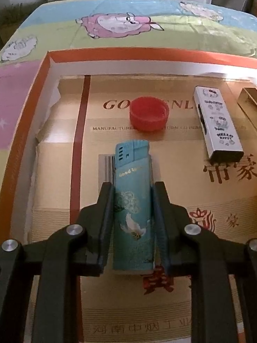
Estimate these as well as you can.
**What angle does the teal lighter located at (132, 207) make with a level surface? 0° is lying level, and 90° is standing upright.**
6°

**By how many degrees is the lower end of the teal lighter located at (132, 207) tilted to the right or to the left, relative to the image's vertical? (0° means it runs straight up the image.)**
Right by 1°

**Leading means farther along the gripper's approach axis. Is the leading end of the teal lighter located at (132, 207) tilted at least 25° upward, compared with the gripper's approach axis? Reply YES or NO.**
YES

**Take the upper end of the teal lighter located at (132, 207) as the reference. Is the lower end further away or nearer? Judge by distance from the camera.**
Nearer

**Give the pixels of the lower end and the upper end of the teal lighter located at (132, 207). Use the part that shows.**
(133, 275) and (132, 140)

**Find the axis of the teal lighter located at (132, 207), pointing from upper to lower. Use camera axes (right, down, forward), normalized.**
[0.00, 0.92, -0.39]

